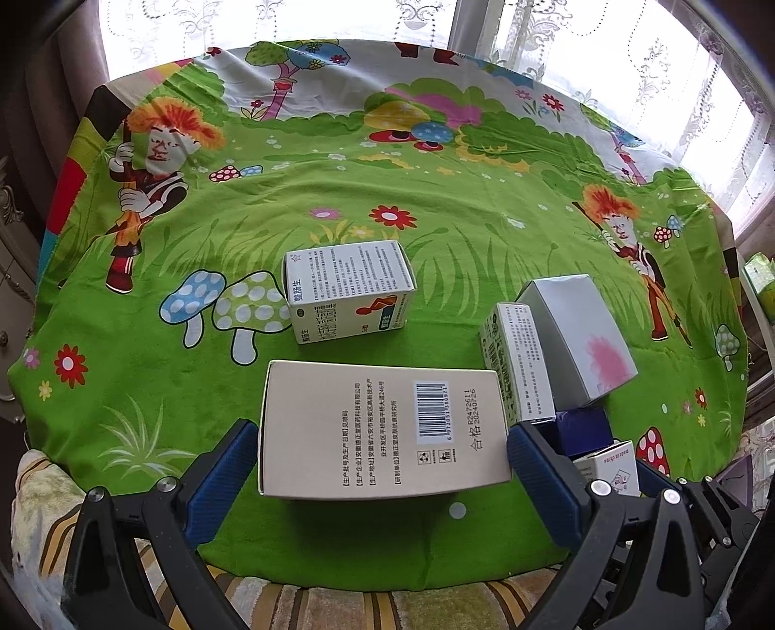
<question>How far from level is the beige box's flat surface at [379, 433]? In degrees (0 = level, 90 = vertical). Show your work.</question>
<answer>Normal (right, down, forward): (0.17, -0.54, -0.82)
Up: (0.12, -0.54, -0.83)
Result: 3 degrees</answer>
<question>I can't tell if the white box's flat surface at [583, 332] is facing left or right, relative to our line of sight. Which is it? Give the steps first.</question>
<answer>Normal (right, down, forward): (0.12, -0.54, -0.84)
Result: Right</answer>
